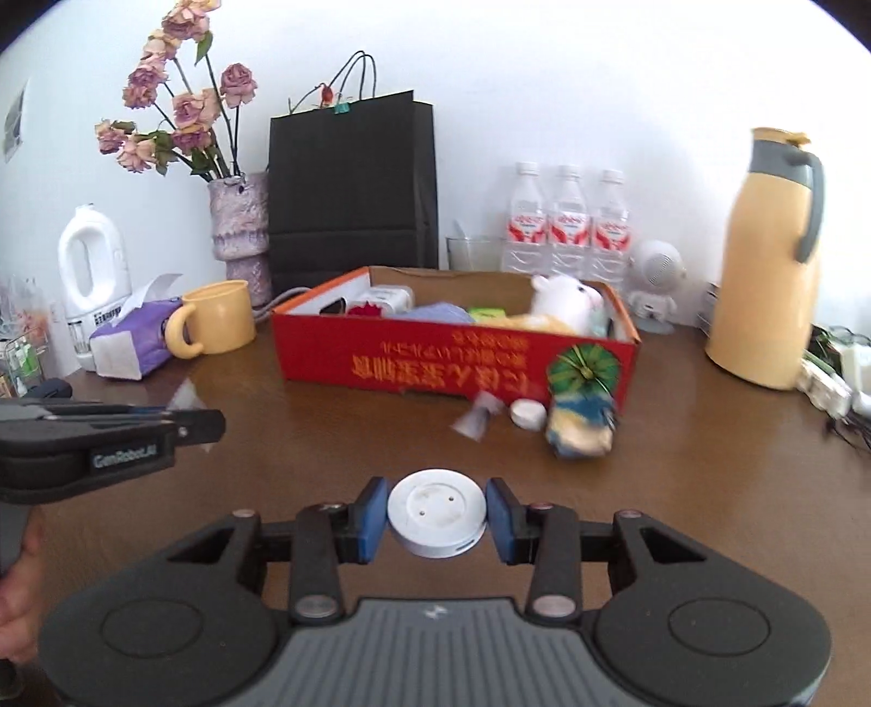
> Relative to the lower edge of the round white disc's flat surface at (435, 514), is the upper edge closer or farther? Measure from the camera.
Farther
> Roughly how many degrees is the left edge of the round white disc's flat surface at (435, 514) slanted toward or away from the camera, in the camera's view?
2° away from the camera
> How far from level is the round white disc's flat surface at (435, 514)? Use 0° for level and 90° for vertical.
15°
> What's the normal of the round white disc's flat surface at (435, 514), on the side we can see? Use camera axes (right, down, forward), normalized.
x=-0.03, y=-0.79, z=-0.61
